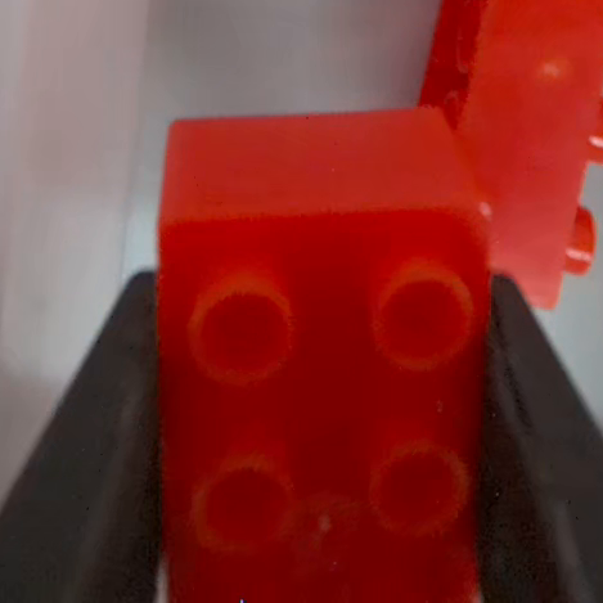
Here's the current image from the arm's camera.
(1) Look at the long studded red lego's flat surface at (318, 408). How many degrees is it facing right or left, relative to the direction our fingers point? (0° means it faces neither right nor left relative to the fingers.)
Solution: right by 1 degree
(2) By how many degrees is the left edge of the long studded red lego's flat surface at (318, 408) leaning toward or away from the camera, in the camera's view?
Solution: toward the camera by 2 degrees
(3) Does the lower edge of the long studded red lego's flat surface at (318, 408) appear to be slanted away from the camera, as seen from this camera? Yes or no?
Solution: yes
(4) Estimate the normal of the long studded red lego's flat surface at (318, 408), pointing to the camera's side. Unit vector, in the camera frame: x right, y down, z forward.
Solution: (0.01, 0.43, -0.90)
